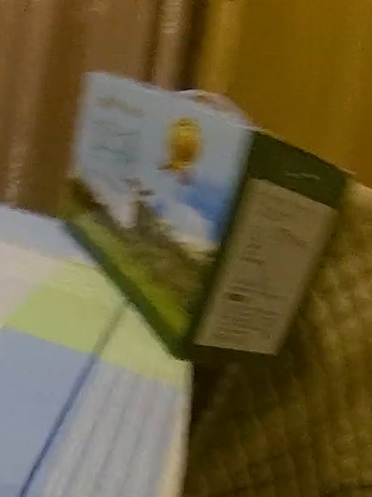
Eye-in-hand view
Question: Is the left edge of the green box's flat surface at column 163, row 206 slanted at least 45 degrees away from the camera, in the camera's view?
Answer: yep

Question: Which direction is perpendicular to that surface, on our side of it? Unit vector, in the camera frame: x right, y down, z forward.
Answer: x=-0.79, y=-0.11, z=-0.60

